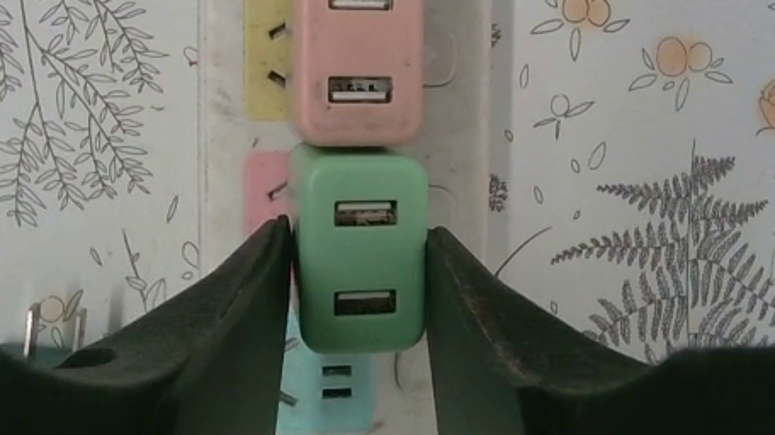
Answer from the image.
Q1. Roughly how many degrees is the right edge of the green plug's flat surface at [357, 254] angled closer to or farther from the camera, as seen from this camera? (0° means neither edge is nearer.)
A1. 5 deg farther from the camera

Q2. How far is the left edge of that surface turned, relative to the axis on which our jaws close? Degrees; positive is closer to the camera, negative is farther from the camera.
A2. 6

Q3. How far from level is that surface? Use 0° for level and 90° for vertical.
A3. 2 deg

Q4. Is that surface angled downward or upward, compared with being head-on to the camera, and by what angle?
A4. 12 deg downward

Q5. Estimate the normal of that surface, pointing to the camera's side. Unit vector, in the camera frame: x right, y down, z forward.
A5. (0.14, 0.16, -0.98)

